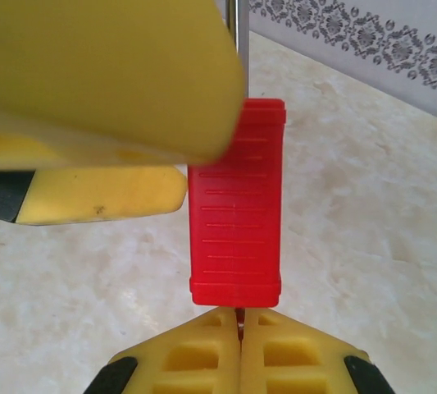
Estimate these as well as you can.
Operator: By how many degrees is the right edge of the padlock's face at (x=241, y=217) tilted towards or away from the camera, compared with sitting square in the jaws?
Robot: Towards the camera by 2°.
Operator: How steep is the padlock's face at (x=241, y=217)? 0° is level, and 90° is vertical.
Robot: 44°.
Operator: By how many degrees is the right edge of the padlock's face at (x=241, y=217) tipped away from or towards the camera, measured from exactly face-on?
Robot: Towards the camera by 1°.
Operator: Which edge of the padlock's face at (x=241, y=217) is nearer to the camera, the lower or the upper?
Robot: The upper edge.
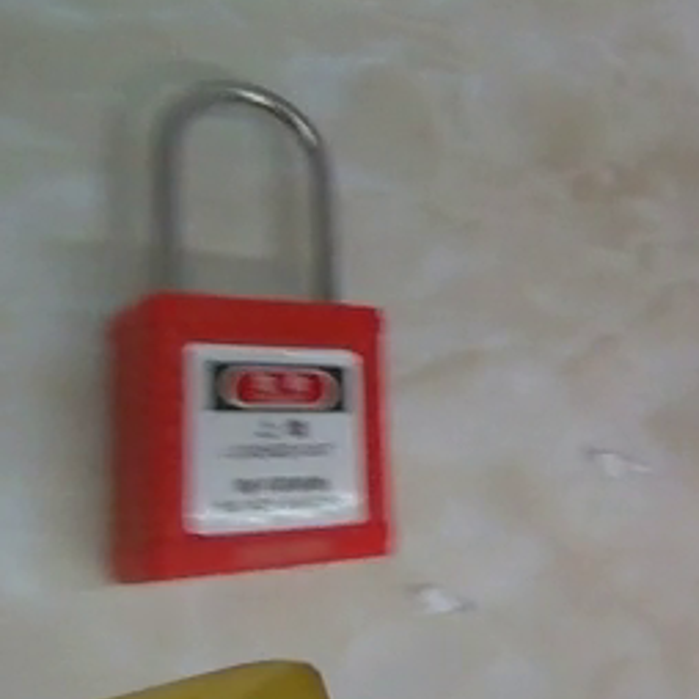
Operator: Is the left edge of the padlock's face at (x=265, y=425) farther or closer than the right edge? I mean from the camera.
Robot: Closer.
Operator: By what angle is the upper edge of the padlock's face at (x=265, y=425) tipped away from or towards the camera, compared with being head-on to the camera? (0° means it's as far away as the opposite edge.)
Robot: Away from the camera by 7°.
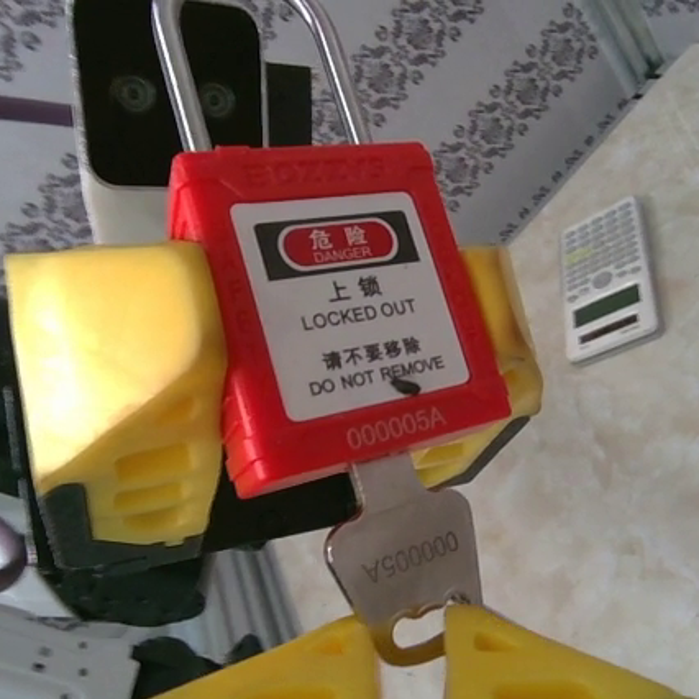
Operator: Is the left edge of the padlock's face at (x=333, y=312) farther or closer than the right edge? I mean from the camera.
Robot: Closer.
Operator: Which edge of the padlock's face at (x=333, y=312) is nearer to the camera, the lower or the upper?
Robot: The lower edge.
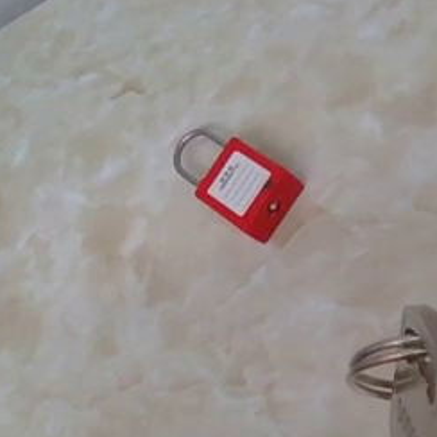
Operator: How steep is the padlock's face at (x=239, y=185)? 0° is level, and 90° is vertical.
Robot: 1°.
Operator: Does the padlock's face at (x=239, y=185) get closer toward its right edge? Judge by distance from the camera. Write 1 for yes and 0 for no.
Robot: 1
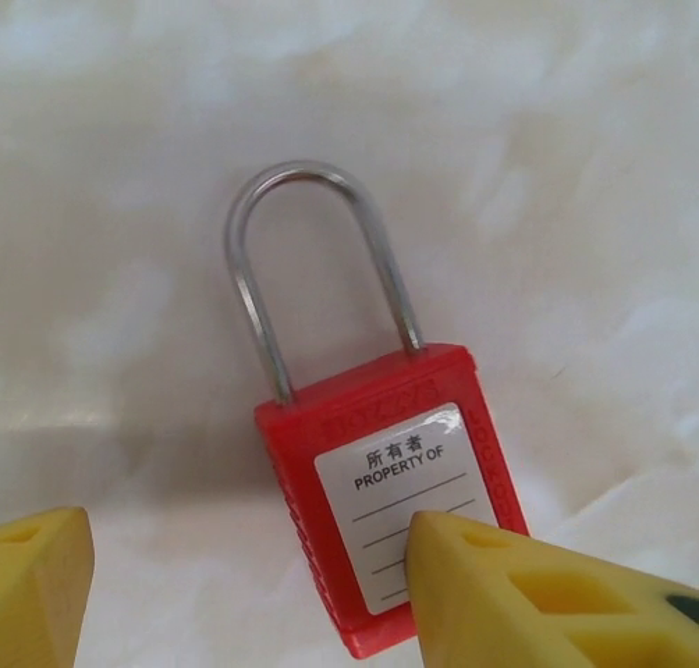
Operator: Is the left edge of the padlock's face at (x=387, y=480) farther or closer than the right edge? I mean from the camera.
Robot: Closer.
